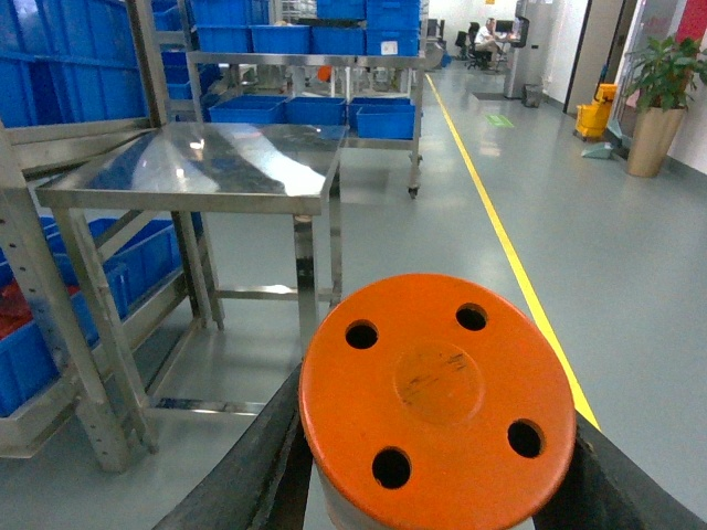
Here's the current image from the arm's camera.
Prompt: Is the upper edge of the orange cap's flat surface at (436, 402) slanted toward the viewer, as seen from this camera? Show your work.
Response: Normal (right, down, forward): (-0.04, -0.45, -0.89)
Result: Nope.

